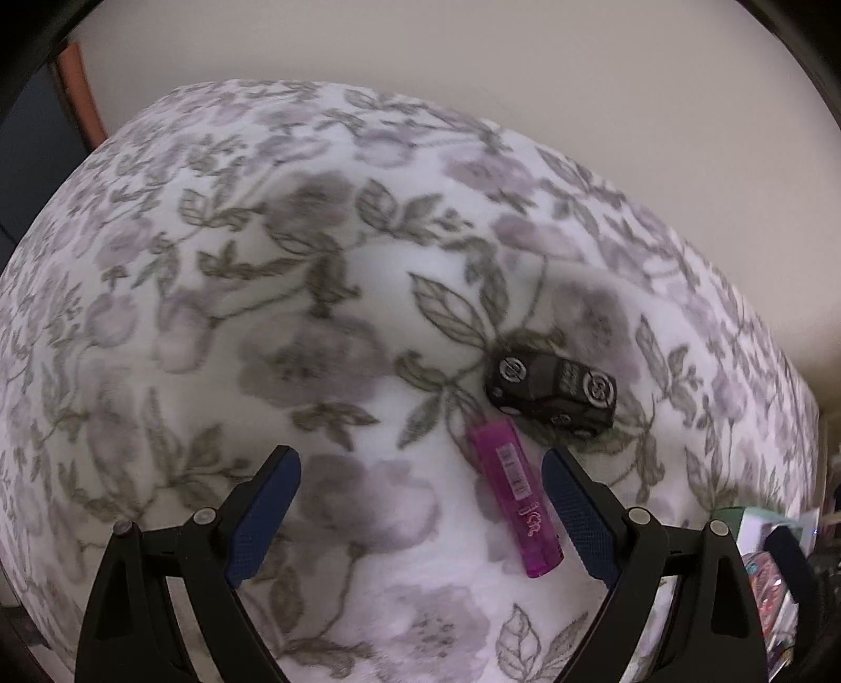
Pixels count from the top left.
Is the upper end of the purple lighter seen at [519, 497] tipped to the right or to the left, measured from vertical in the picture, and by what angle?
24° left.
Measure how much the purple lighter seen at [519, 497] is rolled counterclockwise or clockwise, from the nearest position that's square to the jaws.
28° CCW.
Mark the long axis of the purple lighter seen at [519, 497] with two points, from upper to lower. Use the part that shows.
[484, 423] and [551, 572]
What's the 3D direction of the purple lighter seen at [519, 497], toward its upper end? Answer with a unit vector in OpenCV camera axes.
[-0.40, -0.86, 0.32]
